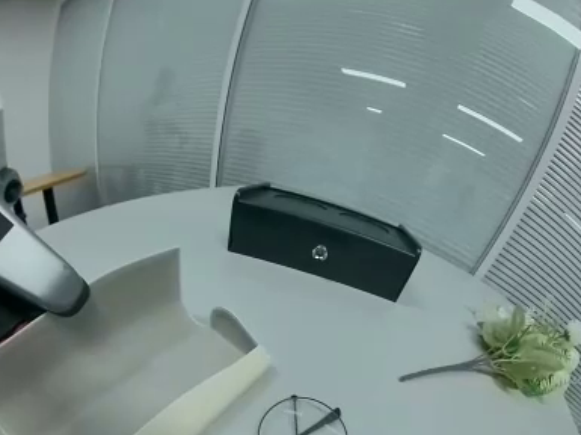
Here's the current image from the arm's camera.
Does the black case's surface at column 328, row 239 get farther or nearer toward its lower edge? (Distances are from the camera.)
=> Farther.
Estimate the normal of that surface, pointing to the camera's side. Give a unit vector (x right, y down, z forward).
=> x=-0.19, y=0.13, z=-0.97
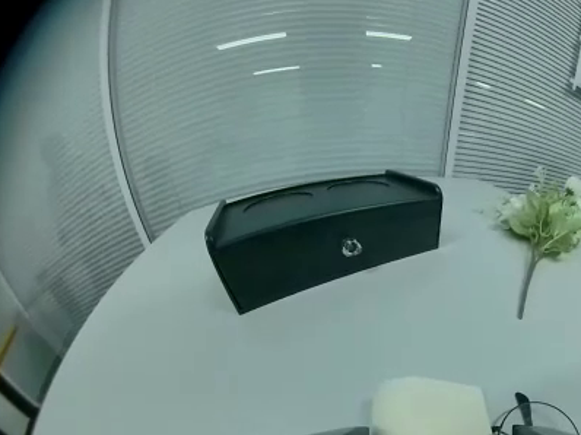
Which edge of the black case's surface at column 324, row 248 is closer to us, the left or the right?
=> Left.
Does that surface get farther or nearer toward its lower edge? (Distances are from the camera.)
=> Farther.
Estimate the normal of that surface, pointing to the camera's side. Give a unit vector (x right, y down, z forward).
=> x=0.12, y=0.22, z=-0.97
